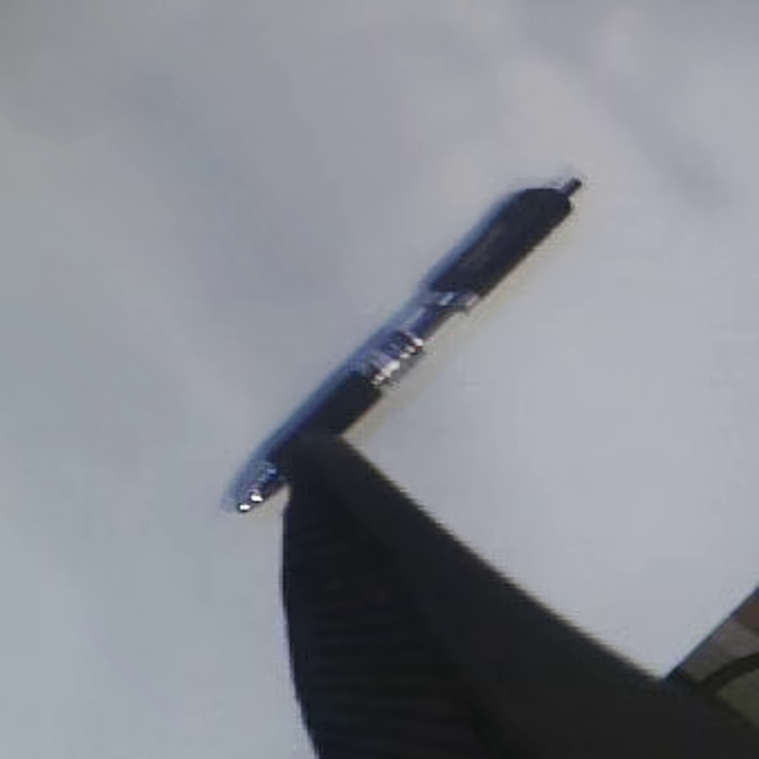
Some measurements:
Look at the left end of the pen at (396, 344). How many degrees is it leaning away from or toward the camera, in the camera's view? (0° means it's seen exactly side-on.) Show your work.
Ends: left (230, 502); right (575, 176)
Axis, right to left (right, down, forward): x=-0.69, y=0.68, z=-0.26
Result: 17 deg toward
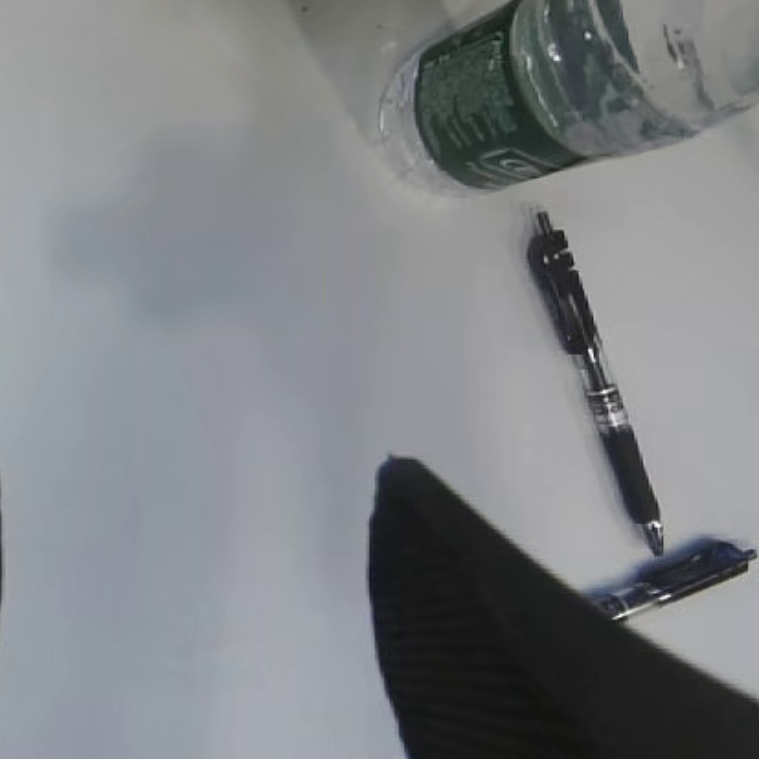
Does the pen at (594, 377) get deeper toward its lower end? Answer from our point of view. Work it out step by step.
Ends: lower (661, 555); upper (533, 214)
Axis, upper to lower (right, down, forward): x=0.34, y=0.91, z=0.23
Result: yes
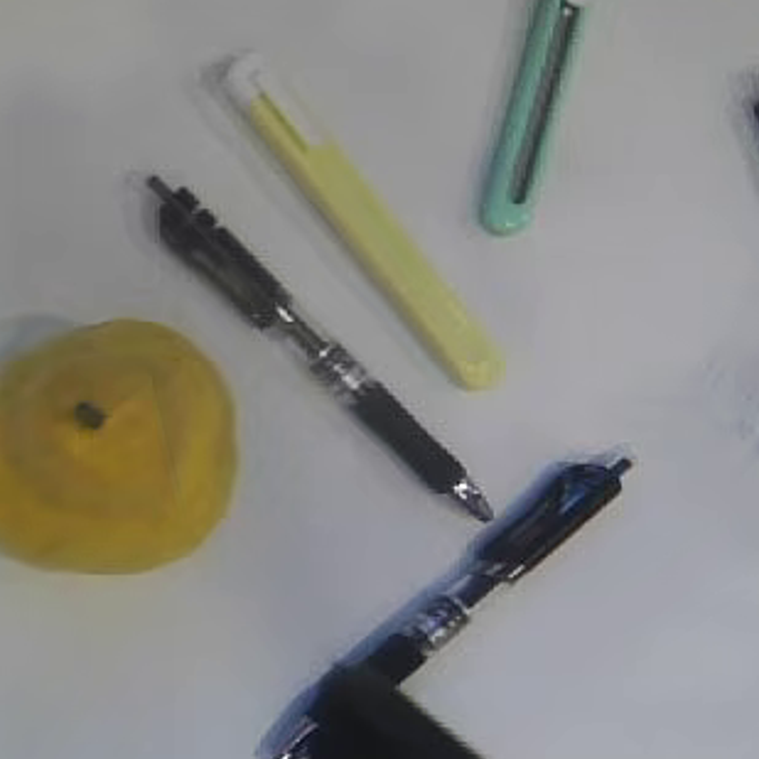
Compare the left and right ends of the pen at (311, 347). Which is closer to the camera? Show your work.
Ends: right (491, 518); left (143, 186)
Axis, left to right (right, down, forward): x=0.69, y=0.70, z=0.20
Result: left
